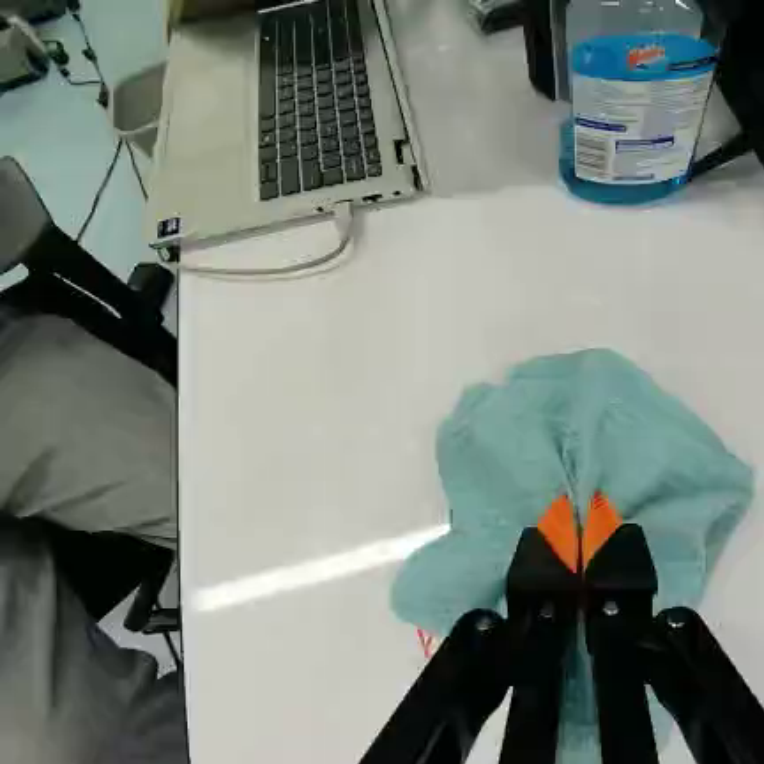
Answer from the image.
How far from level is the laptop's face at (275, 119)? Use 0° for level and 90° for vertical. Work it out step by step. Normal (right, down, forward): [-0.37, -0.41, -0.83]
Up: [-0.38, -0.44, -0.81]
Result: 2°
